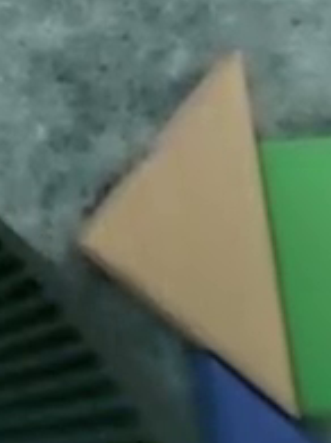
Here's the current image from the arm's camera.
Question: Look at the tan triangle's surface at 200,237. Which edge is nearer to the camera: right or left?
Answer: left

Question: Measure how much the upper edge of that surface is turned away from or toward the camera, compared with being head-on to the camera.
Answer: 3° away

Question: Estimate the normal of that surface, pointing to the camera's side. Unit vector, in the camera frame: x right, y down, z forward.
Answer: (0.26, -0.07, -0.96)

